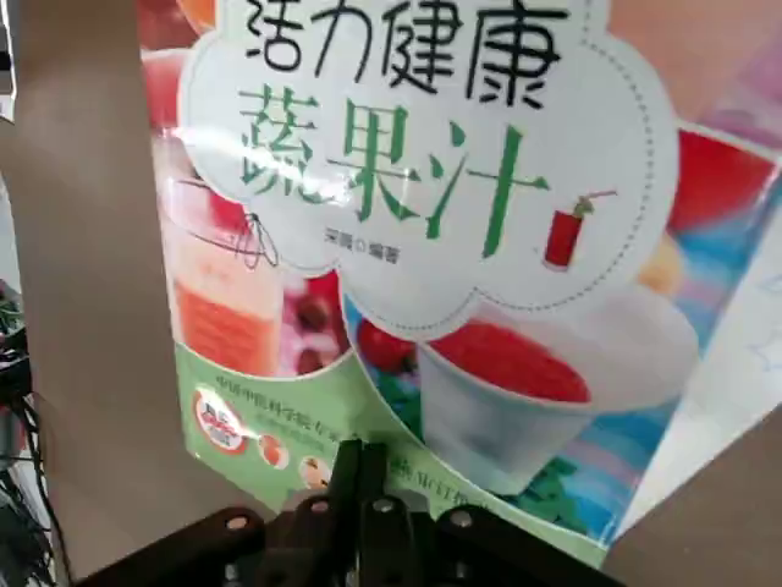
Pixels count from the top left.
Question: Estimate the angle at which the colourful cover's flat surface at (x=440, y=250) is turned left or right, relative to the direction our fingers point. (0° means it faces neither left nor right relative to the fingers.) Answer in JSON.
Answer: {"direction": "left", "degrees": 26}

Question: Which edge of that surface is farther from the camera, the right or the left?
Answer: Left.

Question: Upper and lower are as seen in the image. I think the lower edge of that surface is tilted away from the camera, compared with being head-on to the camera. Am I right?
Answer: Yes.

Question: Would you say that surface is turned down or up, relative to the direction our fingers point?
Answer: Down.

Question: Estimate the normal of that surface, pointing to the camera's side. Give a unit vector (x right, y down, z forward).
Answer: [-0.43, 0.31, -0.85]

